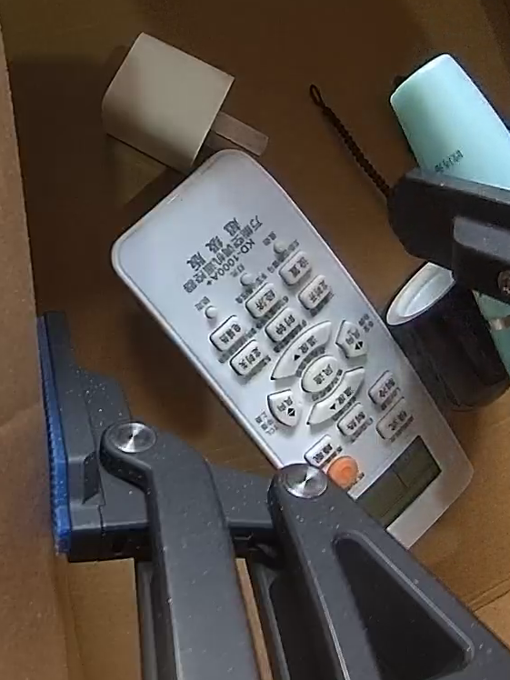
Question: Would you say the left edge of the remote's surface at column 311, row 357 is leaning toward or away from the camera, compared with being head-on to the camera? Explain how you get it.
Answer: Normal (right, down, forward): (0.31, 0.09, -0.95)
Result: toward

